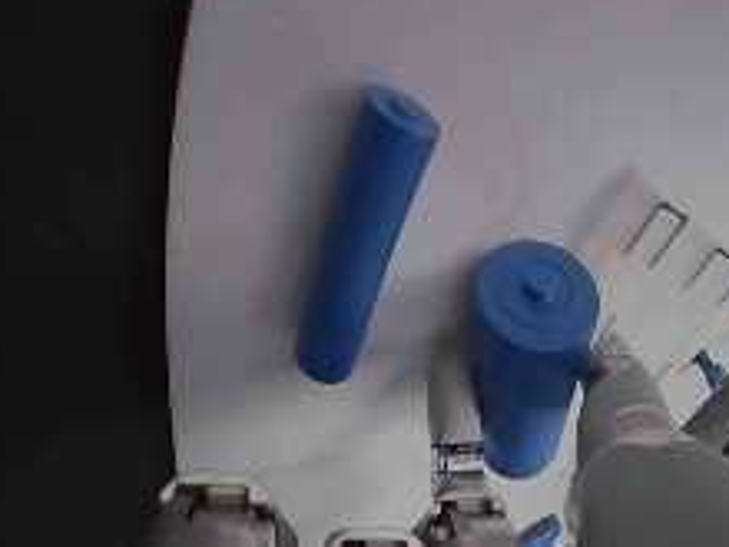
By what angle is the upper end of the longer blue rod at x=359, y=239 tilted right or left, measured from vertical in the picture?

right by 17°

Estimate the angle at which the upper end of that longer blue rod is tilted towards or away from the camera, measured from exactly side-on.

towards the camera by 32°

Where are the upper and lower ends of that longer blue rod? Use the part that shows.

x=409, y=97 and x=320, y=383

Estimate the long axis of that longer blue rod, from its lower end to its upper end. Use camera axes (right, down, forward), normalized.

x=0.30, y=-0.79, z=-0.54

